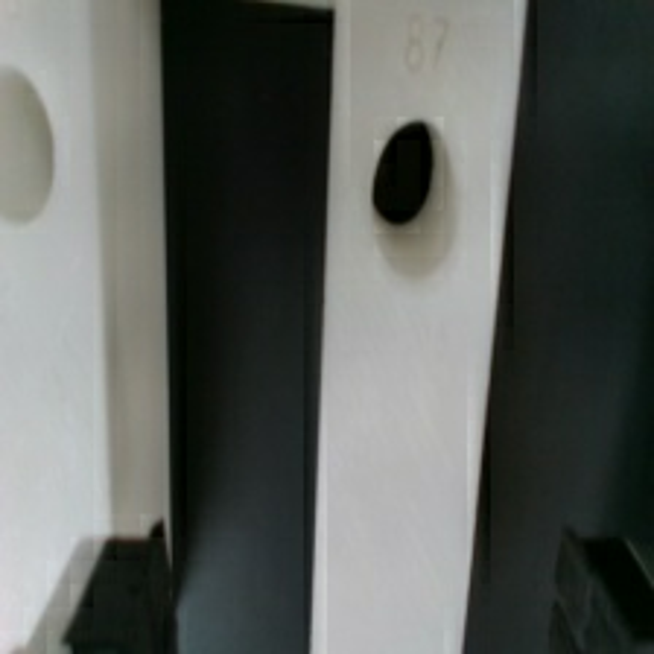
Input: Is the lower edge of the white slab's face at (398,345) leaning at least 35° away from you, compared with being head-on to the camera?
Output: Nope
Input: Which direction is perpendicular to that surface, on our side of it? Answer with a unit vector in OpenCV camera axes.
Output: (-0.05, 0.28, -0.96)
